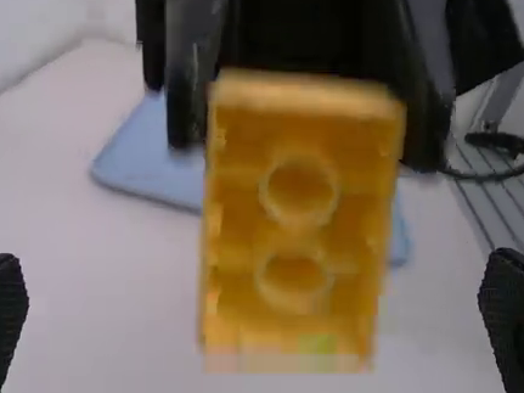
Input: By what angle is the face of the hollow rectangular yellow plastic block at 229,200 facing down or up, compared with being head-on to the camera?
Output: 26° down
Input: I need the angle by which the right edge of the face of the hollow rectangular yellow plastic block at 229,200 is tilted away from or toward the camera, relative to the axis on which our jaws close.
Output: 0°
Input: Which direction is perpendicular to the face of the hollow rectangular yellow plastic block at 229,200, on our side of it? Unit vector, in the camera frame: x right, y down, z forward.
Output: x=0.01, y=0.43, z=-0.90
